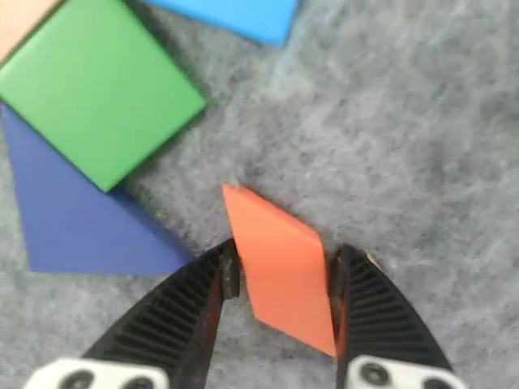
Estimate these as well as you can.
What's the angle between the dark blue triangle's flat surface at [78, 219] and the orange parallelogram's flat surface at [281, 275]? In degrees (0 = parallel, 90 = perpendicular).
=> 8°
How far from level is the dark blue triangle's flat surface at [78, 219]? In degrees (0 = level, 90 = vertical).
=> 2°
